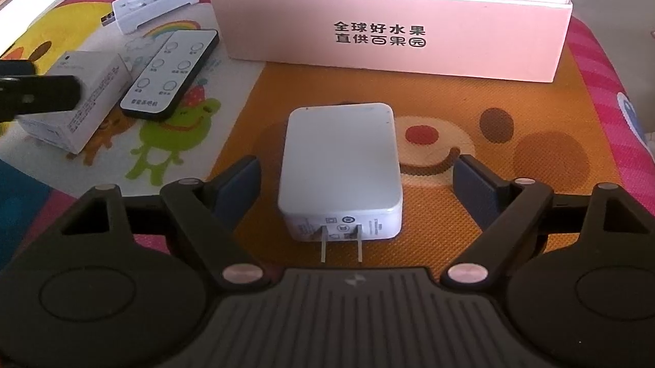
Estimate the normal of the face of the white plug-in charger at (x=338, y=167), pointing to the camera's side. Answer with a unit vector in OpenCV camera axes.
[-0.10, -0.57, -0.81]
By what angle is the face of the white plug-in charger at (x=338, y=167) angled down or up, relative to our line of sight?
up by 38 deg
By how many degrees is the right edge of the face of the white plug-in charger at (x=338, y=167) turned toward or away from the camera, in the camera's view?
toward by 6 deg
